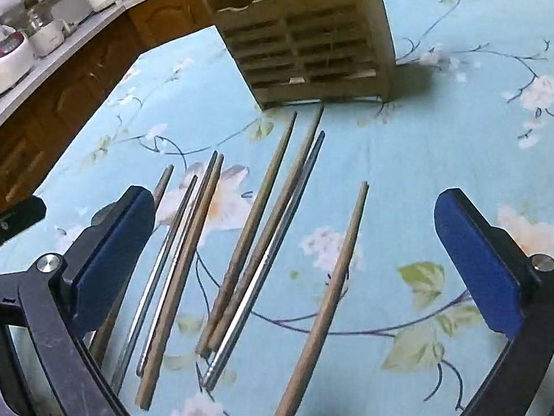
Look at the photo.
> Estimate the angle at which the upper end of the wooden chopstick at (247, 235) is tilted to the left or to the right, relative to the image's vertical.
21° right
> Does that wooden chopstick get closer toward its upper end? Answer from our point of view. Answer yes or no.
No
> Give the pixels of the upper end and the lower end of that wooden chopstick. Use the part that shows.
(294, 112) and (199, 355)
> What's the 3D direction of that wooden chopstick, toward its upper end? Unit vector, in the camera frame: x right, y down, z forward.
[0.28, -0.81, 0.52]
